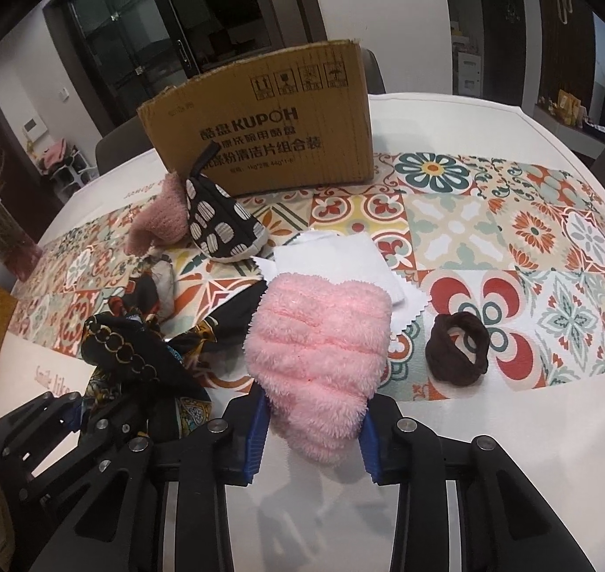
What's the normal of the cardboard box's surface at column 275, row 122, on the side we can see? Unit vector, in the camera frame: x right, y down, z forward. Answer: [-0.14, 0.83, -0.53]
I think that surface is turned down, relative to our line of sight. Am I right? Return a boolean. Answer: true
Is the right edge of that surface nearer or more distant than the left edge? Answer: nearer
